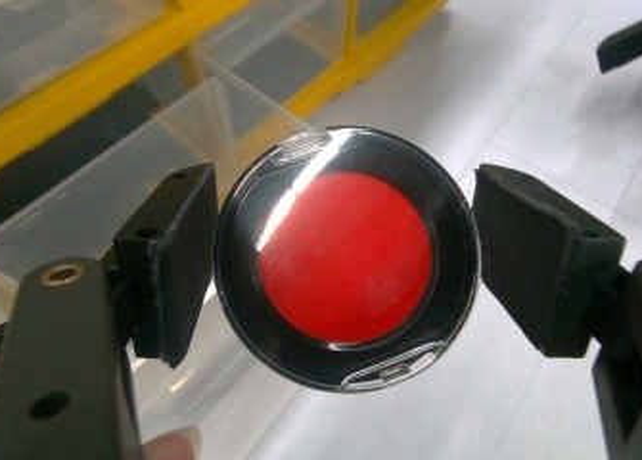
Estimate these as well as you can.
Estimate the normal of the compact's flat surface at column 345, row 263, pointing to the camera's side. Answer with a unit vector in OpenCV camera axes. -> [0.03, -0.20, -0.98]
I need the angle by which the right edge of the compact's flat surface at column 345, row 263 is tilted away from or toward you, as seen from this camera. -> 5° away
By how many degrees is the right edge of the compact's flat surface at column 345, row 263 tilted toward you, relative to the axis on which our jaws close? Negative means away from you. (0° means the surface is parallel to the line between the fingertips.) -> -1
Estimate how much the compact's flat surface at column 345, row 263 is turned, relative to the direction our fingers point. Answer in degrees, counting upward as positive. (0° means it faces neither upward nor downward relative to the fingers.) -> 29
